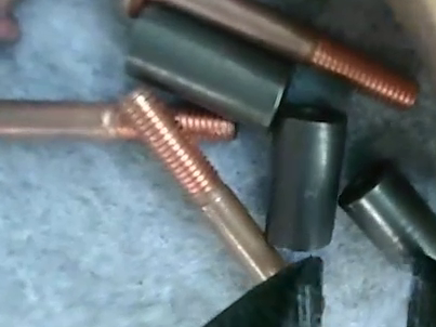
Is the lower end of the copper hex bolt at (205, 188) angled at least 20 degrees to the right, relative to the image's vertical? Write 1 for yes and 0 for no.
1
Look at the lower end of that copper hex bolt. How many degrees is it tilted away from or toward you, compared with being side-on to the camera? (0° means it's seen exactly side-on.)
16 degrees away from me
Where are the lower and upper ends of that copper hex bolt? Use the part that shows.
(273, 276) and (131, 92)
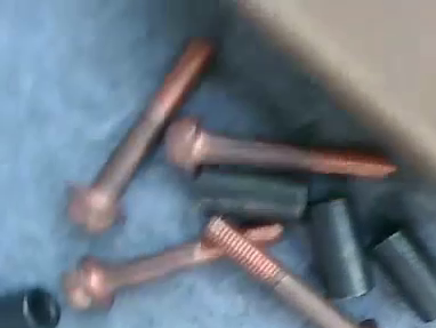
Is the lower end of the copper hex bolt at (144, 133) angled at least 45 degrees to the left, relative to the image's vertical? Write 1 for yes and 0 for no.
0
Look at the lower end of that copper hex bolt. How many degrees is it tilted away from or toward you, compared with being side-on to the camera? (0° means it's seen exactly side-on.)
4 degrees away from me
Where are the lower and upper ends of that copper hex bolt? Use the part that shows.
(79, 226) and (207, 41)
